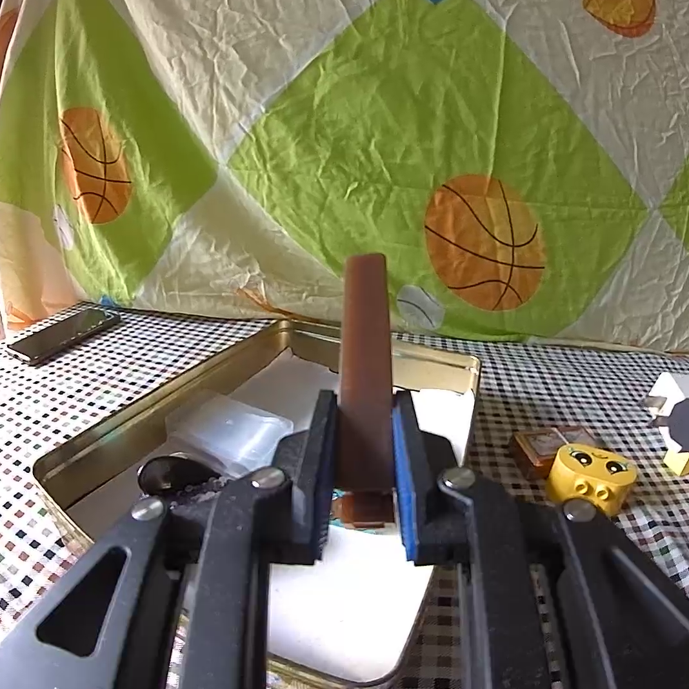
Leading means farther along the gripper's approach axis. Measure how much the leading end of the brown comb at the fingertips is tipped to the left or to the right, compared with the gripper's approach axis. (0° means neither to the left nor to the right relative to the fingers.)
To the right by 1°
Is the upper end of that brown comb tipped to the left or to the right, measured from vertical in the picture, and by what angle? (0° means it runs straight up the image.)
To the right by 1°
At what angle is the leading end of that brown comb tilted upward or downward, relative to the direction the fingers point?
Upward by 35°
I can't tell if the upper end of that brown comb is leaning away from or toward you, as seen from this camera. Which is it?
Away from me
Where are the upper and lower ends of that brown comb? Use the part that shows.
(366, 253) and (363, 491)
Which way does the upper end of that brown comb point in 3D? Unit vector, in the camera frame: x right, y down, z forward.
(0.04, -0.83, 0.55)
